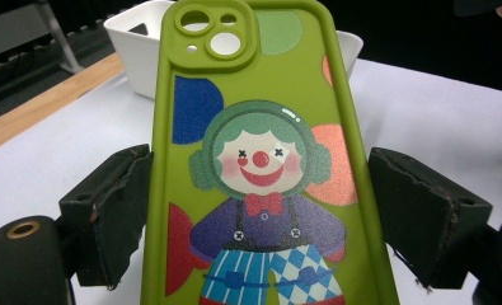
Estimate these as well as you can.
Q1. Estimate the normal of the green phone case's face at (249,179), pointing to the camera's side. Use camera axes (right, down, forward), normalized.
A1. x=0.08, y=-0.35, z=-0.93

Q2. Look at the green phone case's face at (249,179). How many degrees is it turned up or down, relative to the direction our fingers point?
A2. up by 38 degrees

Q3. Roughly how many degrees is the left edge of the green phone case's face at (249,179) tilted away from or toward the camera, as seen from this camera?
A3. toward by 4 degrees

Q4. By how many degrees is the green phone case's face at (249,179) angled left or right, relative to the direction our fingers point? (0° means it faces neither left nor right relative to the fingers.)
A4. right by 1 degree

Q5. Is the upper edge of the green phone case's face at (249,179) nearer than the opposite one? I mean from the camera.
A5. no

